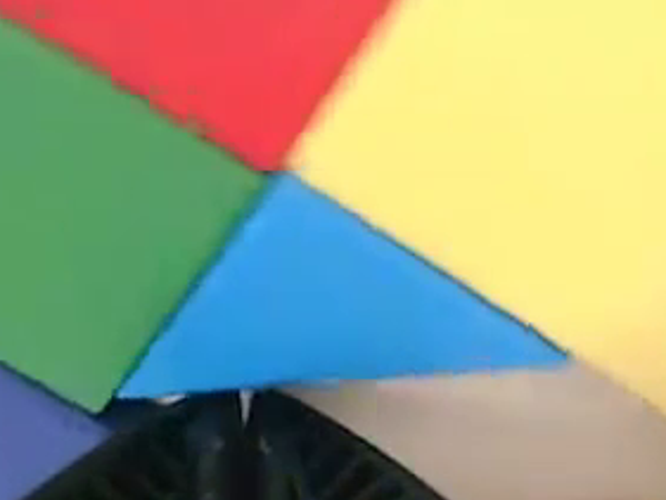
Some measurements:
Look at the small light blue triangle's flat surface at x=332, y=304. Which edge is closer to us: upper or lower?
upper
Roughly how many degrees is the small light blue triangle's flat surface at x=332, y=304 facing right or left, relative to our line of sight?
3 degrees left
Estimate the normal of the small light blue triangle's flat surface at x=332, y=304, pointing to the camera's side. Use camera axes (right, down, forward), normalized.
[-0.05, 0.52, -0.85]
